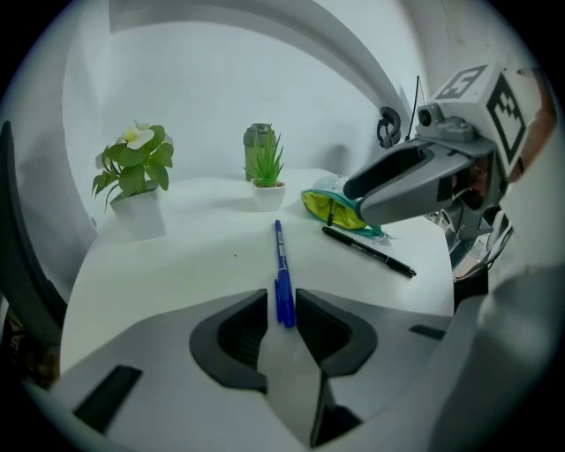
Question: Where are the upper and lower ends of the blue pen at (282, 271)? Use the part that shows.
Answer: (278, 220) and (287, 328)

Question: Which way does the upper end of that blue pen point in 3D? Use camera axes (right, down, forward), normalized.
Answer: (-0.06, -0.57, 0.82)

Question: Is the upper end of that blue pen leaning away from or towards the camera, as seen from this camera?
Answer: Away

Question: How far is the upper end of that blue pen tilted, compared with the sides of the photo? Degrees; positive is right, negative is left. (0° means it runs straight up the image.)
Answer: -5

